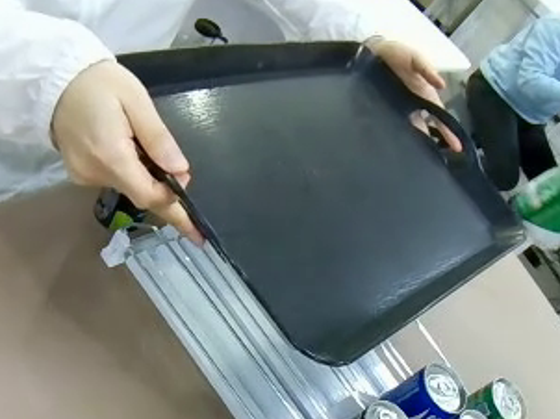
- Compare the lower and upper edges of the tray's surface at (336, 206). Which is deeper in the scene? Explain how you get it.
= Normal (right, down, forward): [0.49, -0.59, -0.64]
Result: Upper
